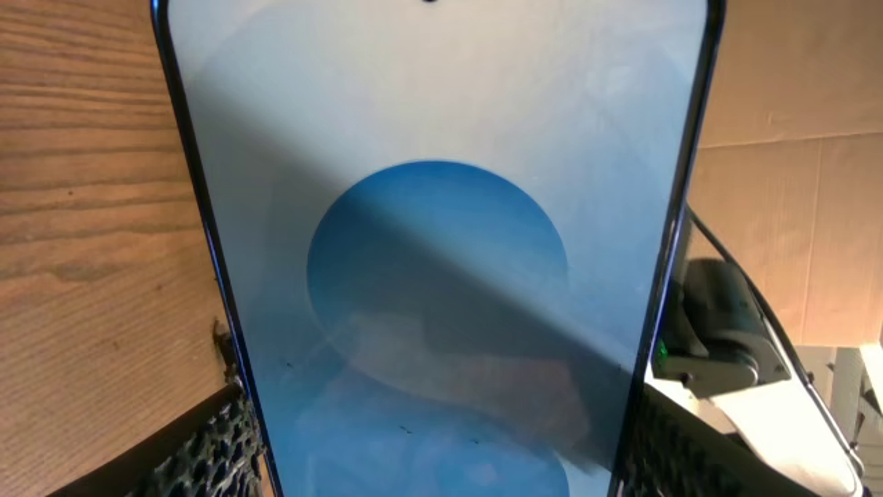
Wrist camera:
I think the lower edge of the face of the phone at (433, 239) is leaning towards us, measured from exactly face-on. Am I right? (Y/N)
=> N
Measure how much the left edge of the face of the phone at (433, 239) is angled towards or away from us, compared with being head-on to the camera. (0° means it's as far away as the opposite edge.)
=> away from us by 4°
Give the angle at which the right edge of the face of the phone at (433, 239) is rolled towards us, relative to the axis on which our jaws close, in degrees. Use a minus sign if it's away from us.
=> 3
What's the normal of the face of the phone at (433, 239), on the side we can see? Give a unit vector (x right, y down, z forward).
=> (-0.05, 0.36, -0.93)
